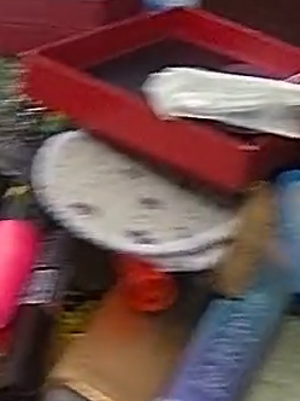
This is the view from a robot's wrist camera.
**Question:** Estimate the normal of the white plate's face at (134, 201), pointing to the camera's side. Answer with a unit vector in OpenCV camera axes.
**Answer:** [0.41, -0.84, -0.37]

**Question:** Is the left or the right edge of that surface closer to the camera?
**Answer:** Left.

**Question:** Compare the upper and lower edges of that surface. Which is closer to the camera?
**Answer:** Lower.

